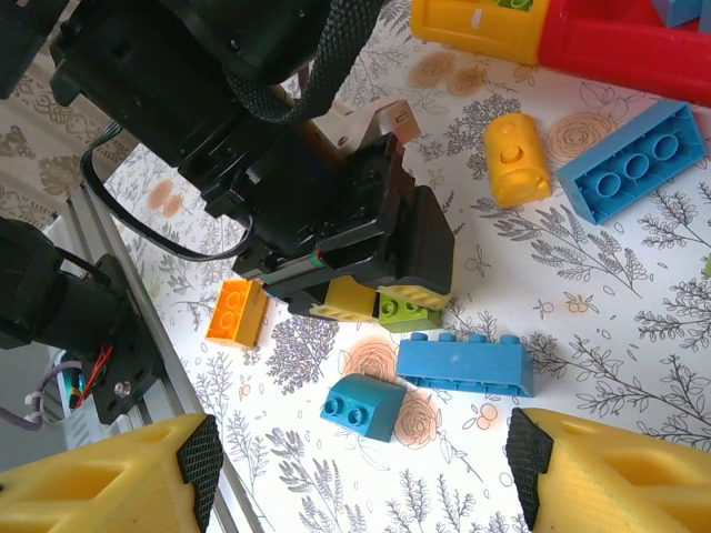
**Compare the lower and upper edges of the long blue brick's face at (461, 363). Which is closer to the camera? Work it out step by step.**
Normal (right, down, forward): x=-0.50, y=-0.41, z=-0.76
Result: the lower edge

